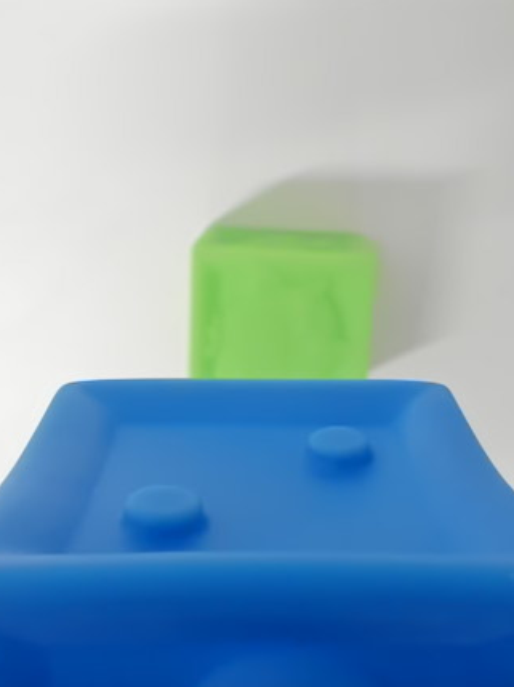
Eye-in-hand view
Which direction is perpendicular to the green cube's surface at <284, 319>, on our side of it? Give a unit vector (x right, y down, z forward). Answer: [-0.04, 0.17, -0.98]
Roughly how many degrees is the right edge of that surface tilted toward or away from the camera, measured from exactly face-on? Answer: 0°
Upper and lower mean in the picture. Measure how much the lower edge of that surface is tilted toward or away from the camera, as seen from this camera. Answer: away by 8°
